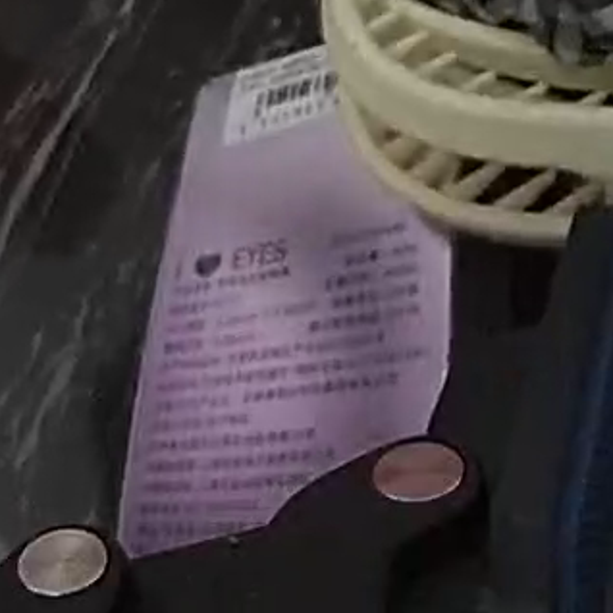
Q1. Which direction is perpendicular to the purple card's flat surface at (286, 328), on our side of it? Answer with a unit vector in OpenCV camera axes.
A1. (-0.58, -0.42, -0.69)

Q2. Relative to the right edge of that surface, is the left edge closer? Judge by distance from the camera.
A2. no

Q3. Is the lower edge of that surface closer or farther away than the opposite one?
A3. closer

